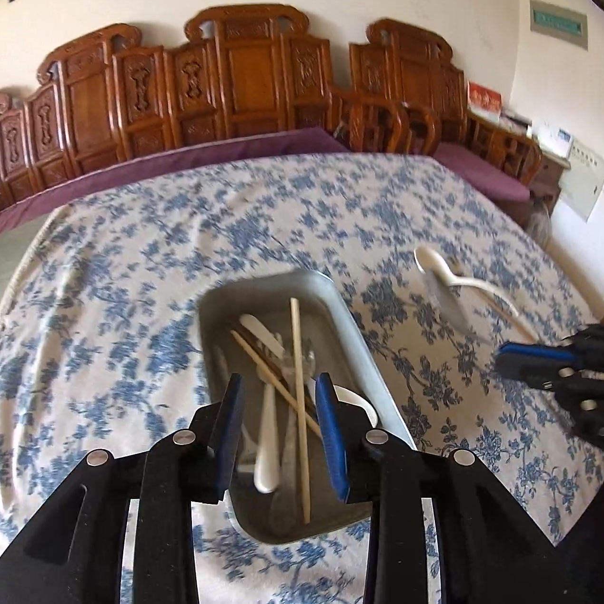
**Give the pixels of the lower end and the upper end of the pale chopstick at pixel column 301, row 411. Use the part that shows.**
column 307, row 523 and column 294, row 297

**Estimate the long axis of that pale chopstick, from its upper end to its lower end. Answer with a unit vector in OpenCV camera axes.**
[0.07, 0.80, -0.60]

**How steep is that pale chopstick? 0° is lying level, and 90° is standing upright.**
5°

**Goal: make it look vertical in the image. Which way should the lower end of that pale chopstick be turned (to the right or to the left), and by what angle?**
turn it left by 3°

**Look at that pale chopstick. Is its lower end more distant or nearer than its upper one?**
nearer

